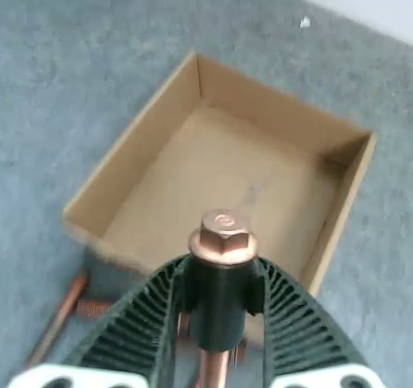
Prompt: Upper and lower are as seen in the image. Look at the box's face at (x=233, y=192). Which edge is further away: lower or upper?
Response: the upper edge

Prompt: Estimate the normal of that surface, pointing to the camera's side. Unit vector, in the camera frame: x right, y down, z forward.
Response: [-0.01, -0.42, -0.91]

